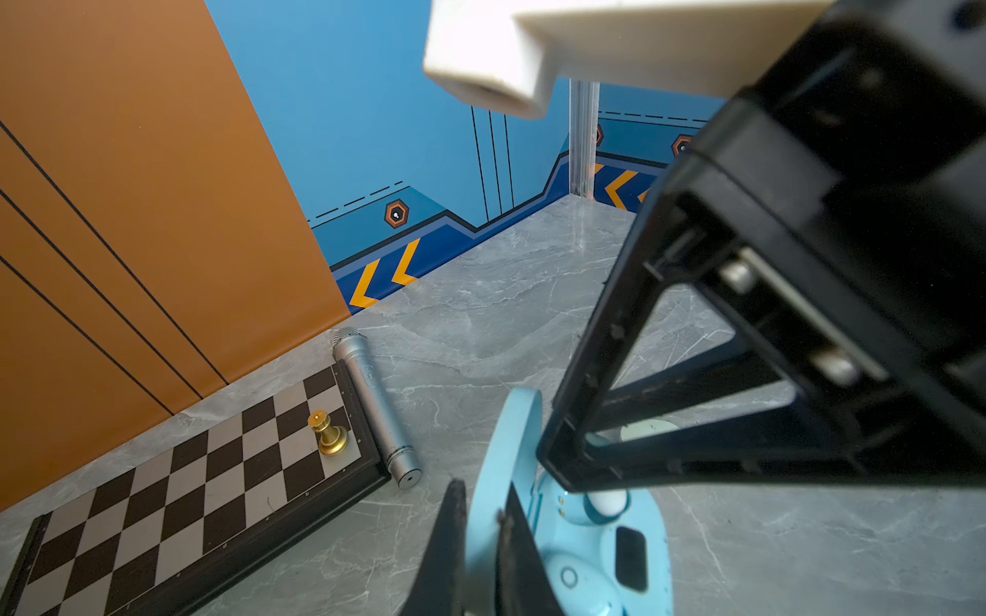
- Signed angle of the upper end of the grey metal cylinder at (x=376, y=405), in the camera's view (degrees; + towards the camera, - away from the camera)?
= -41
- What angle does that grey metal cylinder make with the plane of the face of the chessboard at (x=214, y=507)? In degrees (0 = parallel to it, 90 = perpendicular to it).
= 4 degrees
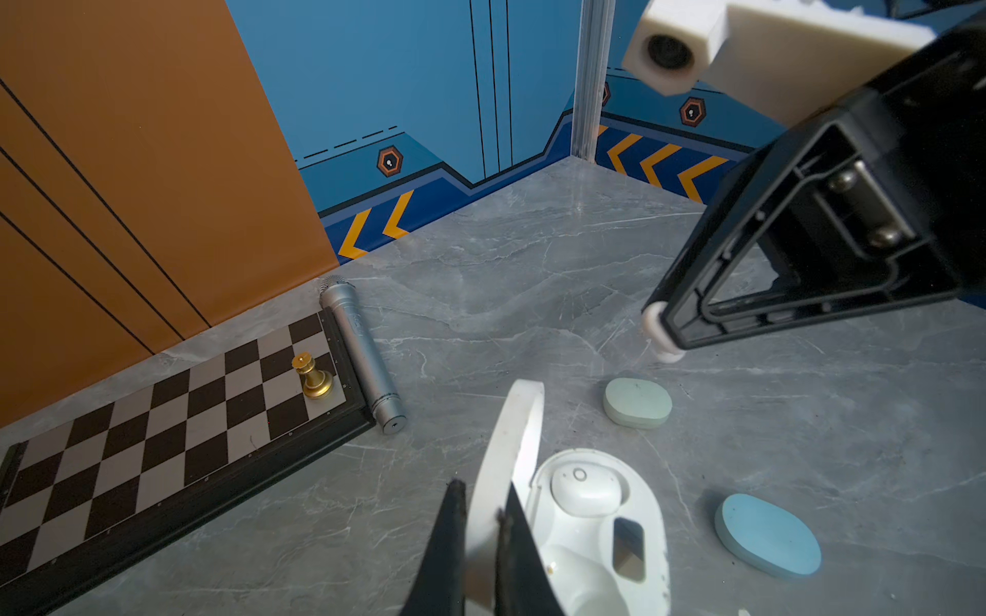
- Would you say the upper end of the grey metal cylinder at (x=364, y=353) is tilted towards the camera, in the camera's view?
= no
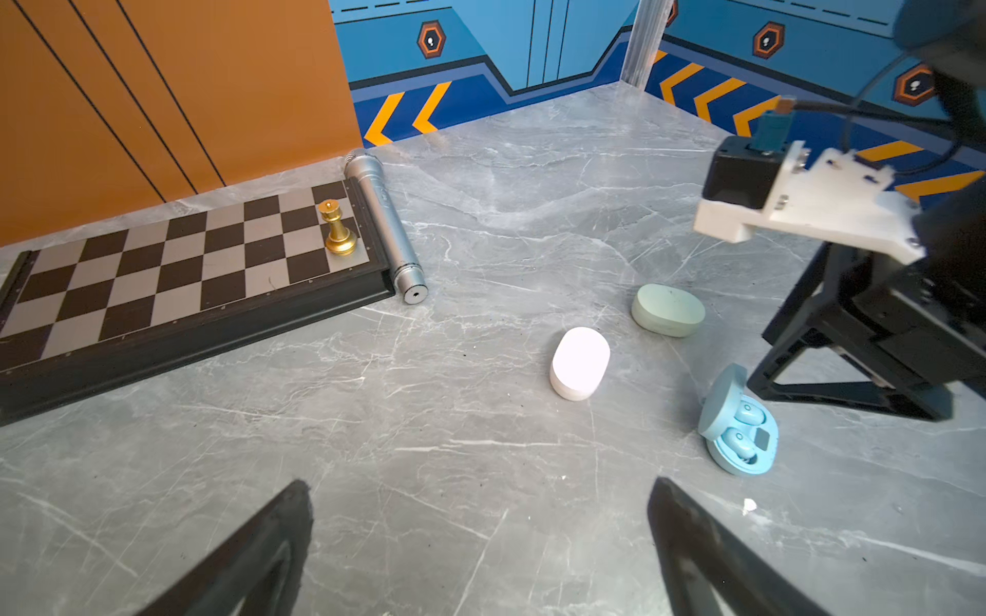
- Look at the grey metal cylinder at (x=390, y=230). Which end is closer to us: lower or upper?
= the lower end
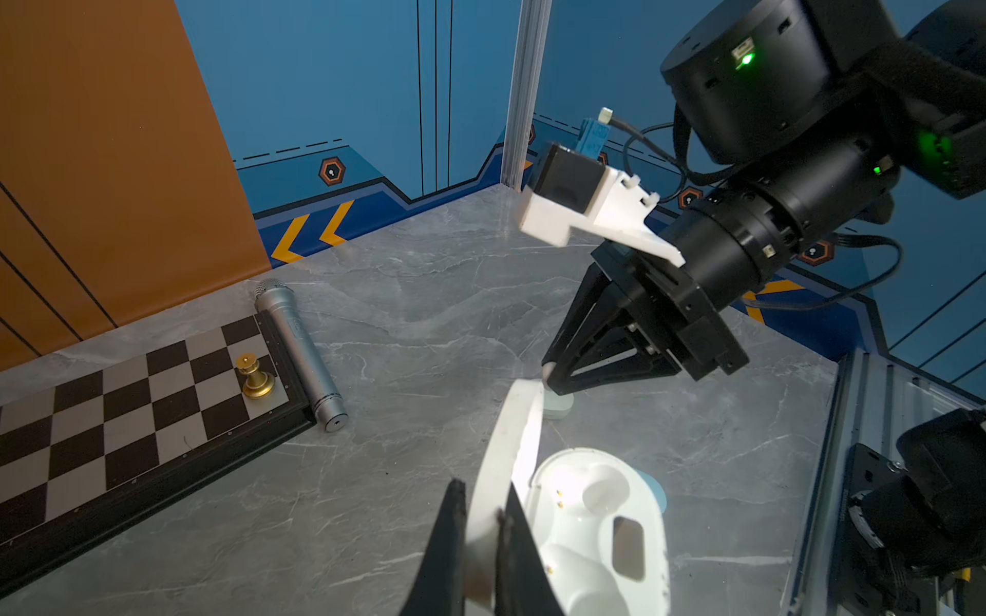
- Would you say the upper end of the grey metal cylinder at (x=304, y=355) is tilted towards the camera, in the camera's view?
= no
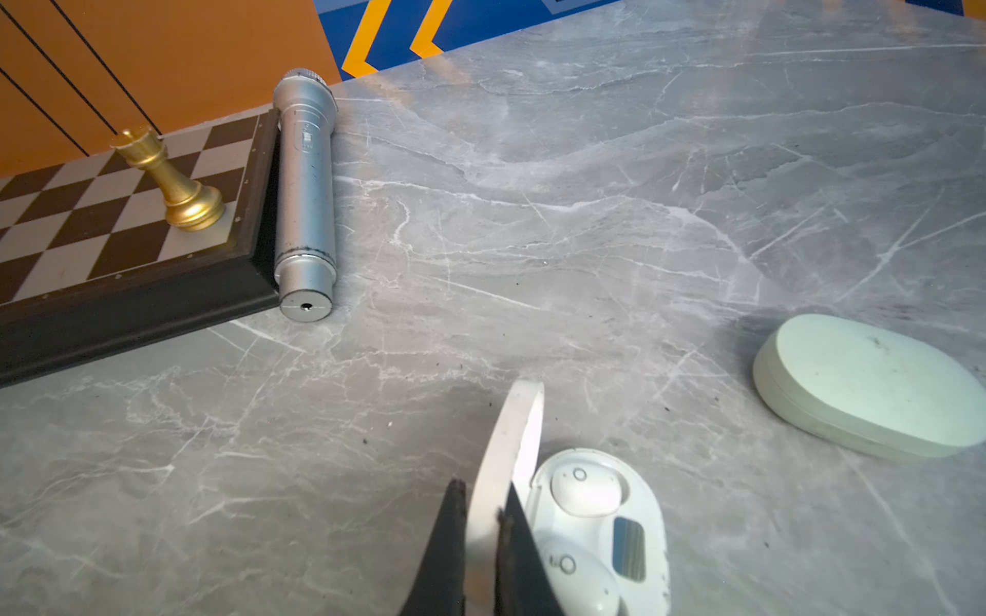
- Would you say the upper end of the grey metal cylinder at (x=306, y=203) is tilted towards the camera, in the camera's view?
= no
